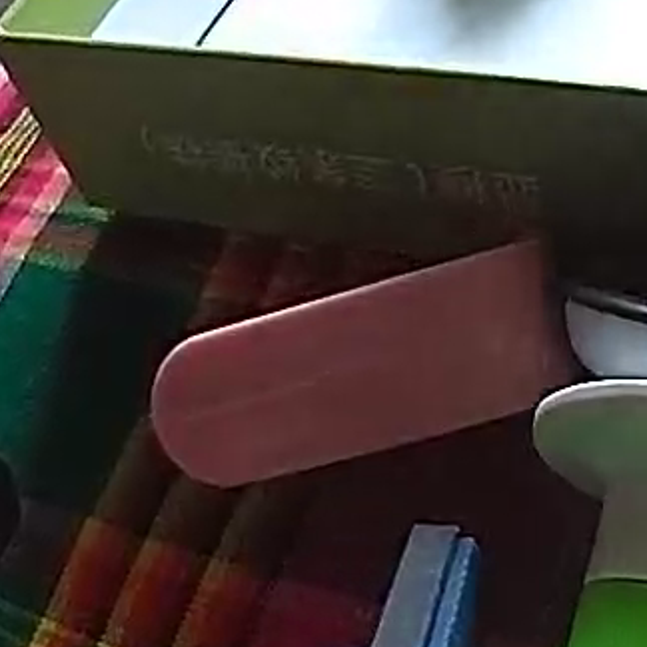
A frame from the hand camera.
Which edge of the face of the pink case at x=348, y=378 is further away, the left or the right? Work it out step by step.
Normal (right, down, forward): (-0.26, 0.00, -0.97)
Result: Left
